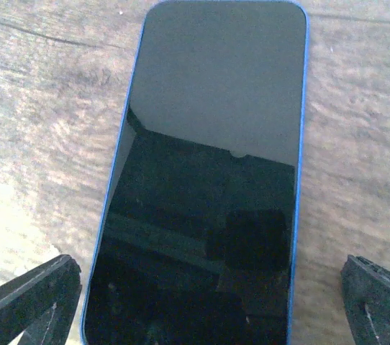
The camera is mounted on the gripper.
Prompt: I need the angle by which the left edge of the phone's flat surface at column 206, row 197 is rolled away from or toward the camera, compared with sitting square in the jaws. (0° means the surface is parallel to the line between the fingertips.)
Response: 7 degrees away from the camera.

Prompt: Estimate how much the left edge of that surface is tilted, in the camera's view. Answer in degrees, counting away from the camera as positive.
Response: 8

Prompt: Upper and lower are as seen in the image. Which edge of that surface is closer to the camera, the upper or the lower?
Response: The lower edge.

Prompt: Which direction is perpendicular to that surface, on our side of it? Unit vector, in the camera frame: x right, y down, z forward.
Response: x=-0.17, y=-0.23, z=-0.96

